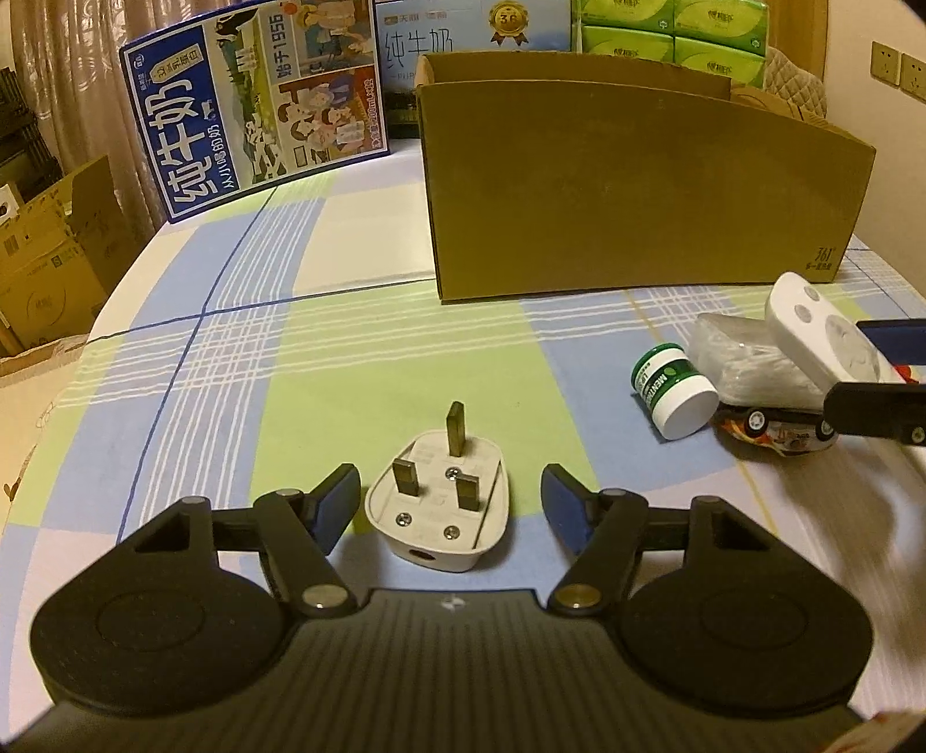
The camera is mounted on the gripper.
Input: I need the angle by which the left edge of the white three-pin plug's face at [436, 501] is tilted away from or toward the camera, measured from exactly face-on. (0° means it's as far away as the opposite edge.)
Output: 7° away from the camera
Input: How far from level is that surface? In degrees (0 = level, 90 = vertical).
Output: 1°
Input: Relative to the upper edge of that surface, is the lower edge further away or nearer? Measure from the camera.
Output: nearer
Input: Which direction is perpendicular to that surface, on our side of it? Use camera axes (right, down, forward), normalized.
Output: [-0.06, -0.71, -0.71]
